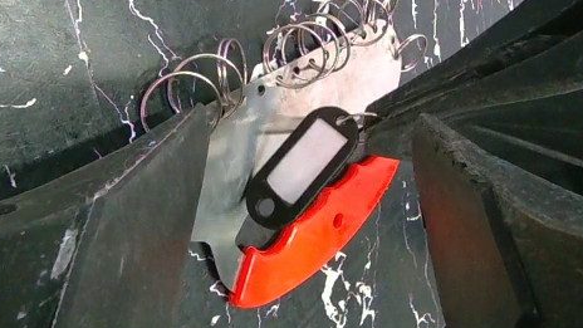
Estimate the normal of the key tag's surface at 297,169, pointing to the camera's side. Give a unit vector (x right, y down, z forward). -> x=-0.23, y=0.03, z=-0.97
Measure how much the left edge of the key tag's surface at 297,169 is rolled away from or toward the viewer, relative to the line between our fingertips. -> 11 degrees away
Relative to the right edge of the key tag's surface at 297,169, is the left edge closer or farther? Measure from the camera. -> farther
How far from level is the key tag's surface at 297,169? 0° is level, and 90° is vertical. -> 63 degrees
